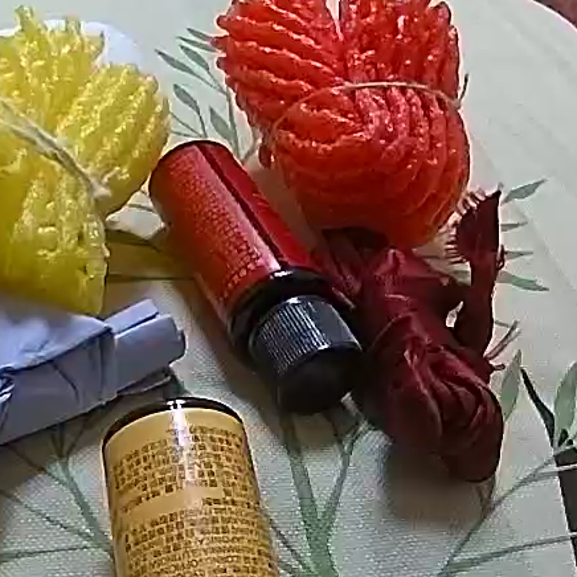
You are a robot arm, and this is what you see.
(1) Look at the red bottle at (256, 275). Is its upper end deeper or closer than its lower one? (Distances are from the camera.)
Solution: deeper
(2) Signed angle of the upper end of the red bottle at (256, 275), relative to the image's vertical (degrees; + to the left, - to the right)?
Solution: 34
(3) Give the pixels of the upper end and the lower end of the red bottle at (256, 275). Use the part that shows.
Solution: (170, 149) and (340, 403)
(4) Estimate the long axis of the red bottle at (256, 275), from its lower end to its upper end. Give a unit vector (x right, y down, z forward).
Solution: [-0.46, -0.67, 0.58]
